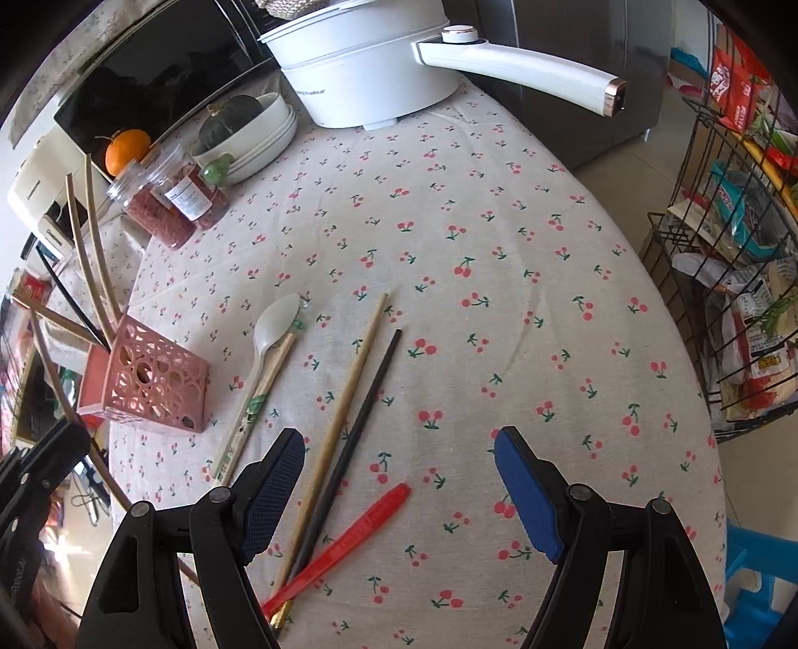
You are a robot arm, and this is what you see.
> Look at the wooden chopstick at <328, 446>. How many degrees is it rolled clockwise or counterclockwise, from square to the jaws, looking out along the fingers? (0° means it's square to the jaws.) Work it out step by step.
Ends: upper <387, 294>; lower <277, 597>
Axis, lower to upper (right, down, forward): [0.33, -0.88, 0.34]
Fingers: [0.01, -0.17, 0.99]
Result: clockwise by 22°
